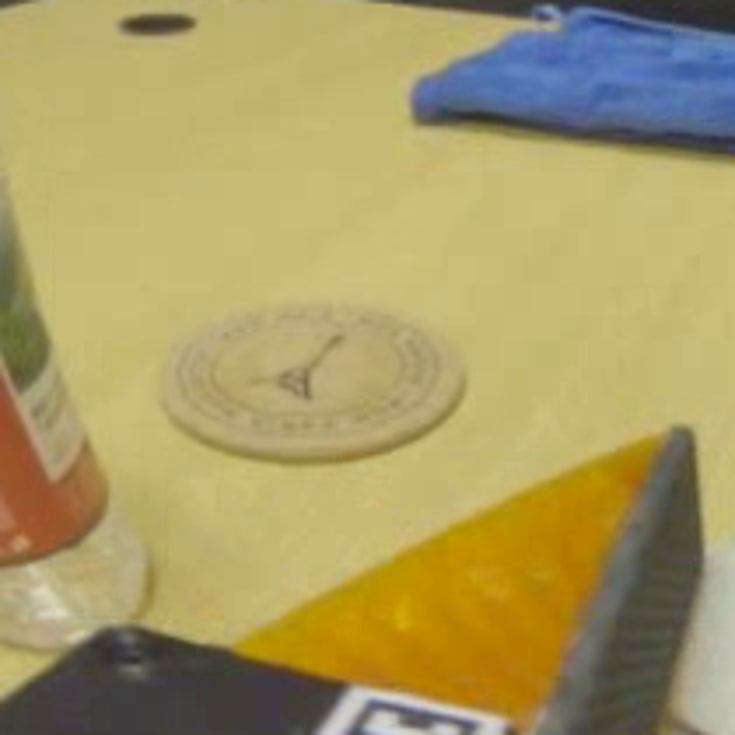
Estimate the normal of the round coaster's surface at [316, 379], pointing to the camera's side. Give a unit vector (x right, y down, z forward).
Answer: x=-0.11, y=-0.83, z=-0.55
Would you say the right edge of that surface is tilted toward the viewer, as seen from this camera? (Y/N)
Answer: Y
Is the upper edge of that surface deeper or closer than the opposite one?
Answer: deeper
